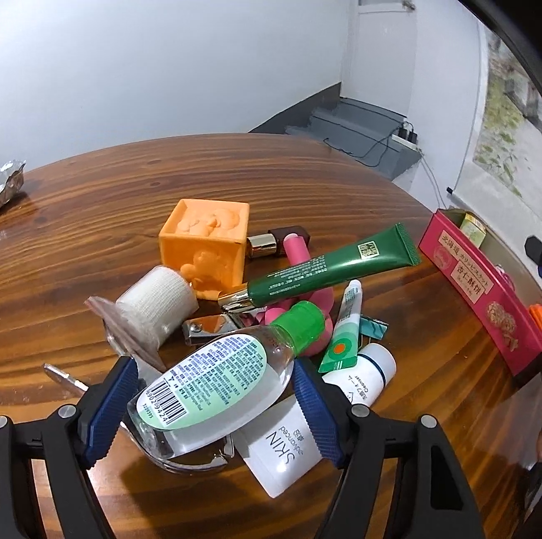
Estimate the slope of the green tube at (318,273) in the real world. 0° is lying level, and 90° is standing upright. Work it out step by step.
Ends: right (414,239); left (219,305)
Axis, left to right (right, down, forward): (0.89, -0.32, -0.33)
Up: (0.16, -0.74, -0.65)
Result: 37 deg
